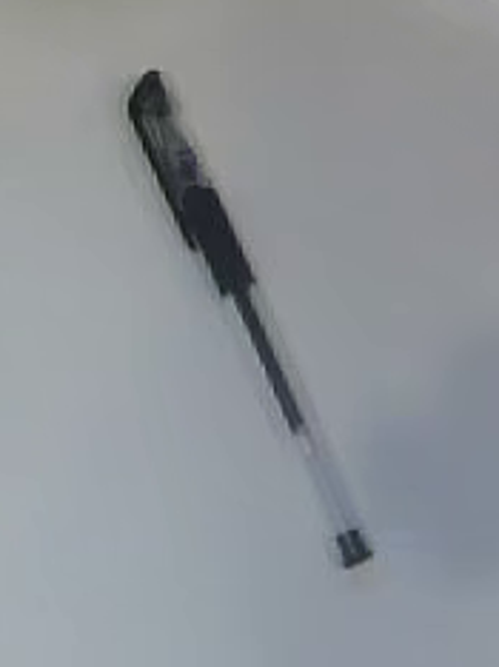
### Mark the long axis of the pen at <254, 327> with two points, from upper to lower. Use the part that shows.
<135, 79> and <367, 562>

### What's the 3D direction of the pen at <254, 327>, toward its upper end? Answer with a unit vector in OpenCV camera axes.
x=-0.42, y=-0.88, z=0.23

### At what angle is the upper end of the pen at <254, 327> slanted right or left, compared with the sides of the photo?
left by 26 degrees

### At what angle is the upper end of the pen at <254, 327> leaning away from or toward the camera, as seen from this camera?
away from the camera by 14 degrees

